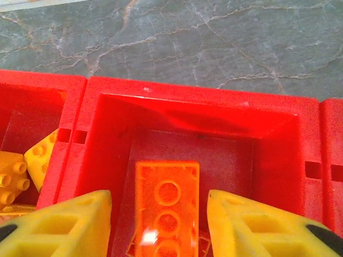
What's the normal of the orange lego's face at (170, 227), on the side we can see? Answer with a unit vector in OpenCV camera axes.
[-0.03, -0.09, -1.00]
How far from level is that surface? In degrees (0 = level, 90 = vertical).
10°.
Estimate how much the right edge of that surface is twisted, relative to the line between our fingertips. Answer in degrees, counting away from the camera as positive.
-5
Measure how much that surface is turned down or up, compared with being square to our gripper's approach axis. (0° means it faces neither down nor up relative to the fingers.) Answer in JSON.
{"direction": "up", "degrees": 34}
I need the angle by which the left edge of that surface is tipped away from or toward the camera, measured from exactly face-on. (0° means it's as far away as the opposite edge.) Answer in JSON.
{"direction": "away", "degrees": 2}
